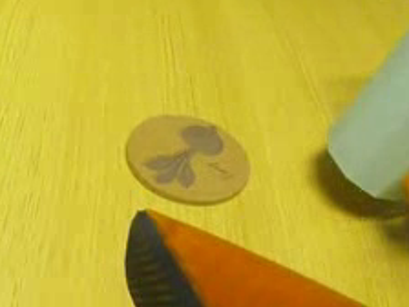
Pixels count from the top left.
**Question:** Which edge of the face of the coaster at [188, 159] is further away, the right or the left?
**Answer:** Right.

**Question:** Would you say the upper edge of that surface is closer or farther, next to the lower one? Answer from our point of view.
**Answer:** Farther.

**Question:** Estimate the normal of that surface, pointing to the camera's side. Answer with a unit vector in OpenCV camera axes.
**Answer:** [0.34, -0.66, -0.67]

